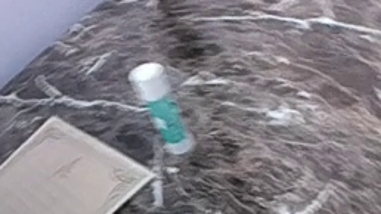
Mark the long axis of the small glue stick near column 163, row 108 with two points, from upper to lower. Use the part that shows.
column 142, row 64 and column 183, row 153
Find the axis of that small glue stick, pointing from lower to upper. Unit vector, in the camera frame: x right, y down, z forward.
[-0.30, -0.78, -0.55]
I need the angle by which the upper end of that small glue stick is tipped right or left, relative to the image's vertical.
left by 25 degrees
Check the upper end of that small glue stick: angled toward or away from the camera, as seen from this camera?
toward
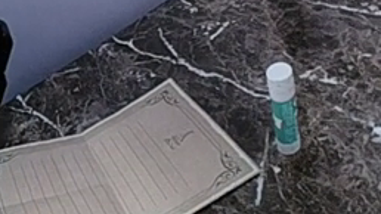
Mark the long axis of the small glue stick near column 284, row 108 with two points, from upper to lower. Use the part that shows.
column 277, row 62 and column 288, row 154
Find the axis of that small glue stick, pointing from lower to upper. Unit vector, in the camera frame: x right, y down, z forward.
[-0.22, -0.75, -0.63]
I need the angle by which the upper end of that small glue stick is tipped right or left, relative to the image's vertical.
left by 7 degrees
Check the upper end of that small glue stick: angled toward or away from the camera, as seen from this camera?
toward
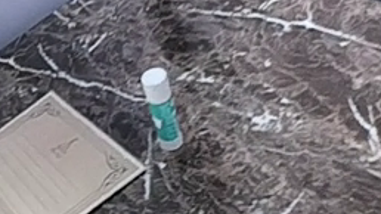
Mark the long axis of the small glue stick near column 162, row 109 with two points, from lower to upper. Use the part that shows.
column 172, row 150 and column 151, row 68
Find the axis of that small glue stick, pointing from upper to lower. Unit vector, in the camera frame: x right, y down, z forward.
[0.16, 0.73, 0.66]
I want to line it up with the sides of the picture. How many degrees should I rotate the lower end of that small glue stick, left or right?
turn it left by 15 degrees
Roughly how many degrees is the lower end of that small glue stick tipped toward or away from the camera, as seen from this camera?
away by 41 degrees
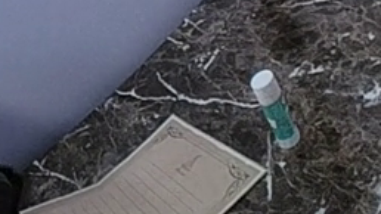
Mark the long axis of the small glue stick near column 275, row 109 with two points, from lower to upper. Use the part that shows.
column 291, row 147 and column 258, row 72
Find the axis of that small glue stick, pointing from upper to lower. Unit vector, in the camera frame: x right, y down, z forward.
[0.43, 0.70, 0.57]
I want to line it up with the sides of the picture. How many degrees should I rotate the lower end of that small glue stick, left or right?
turn it left by 24 degrees
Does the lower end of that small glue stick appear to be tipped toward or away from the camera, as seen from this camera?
away
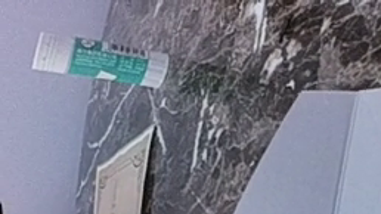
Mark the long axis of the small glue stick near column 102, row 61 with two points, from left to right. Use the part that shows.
column 36, row 51 and column 167, row 73
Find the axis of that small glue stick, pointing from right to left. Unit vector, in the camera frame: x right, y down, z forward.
[-0.92, -0.21, -0.33]
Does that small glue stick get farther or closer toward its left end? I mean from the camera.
closer
